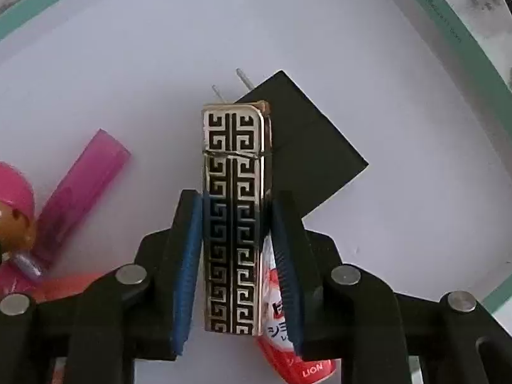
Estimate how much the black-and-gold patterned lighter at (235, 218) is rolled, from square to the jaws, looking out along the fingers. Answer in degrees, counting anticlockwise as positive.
-3
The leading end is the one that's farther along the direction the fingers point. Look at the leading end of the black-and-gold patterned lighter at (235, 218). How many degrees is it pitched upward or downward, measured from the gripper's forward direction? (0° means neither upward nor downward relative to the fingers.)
65 deg up
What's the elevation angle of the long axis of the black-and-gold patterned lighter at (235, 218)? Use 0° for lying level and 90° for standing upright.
8 deg
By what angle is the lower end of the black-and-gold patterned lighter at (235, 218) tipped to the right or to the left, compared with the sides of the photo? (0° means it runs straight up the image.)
3 deg left
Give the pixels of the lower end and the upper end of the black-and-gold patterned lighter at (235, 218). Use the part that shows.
(229, 335) and (240, 100)
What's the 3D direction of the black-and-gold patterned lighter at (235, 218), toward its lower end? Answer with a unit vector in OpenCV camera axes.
(-0.04, 1.00, 0.06)
